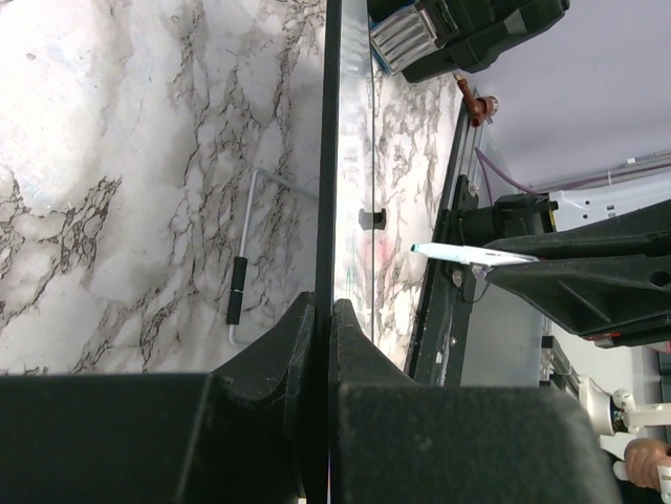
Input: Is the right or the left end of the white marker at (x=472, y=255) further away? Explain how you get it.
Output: Ends: right (x=538, y=262); left (x=411, y=249)
Axis, left to right (right, down, forward): [0.99, 0.10, 0.08]
Result: the right end
